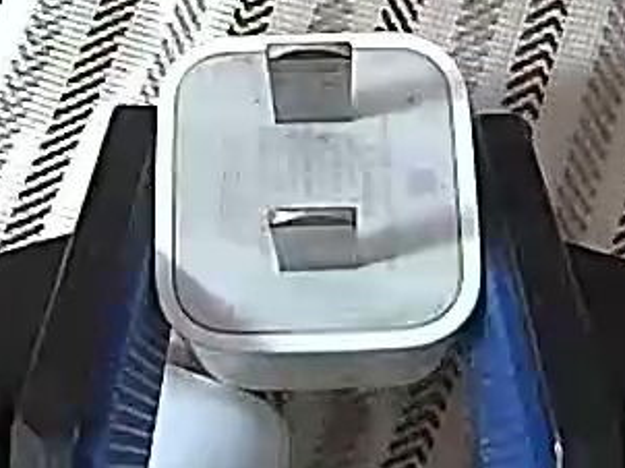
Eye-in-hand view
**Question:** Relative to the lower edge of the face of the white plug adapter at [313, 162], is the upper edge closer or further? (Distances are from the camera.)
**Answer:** Further

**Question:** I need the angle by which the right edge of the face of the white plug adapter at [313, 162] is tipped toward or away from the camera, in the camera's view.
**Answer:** 0 degrees

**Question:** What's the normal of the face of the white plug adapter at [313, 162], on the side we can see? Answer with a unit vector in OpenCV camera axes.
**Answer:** [0.00, -0.39, -0.92]

